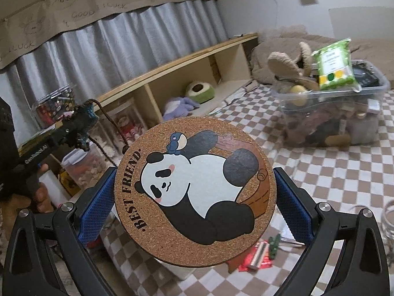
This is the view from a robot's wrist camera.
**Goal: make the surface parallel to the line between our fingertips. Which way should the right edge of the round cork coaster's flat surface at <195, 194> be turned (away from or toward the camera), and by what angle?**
0 degrees.

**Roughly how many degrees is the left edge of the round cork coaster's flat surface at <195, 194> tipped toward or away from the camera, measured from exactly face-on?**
0 degrees.

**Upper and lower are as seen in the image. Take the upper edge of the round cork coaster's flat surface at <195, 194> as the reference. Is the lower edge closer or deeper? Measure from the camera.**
Closer.

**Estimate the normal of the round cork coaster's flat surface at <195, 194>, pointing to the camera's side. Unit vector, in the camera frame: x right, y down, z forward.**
(0.01, -0.50, -0.86)

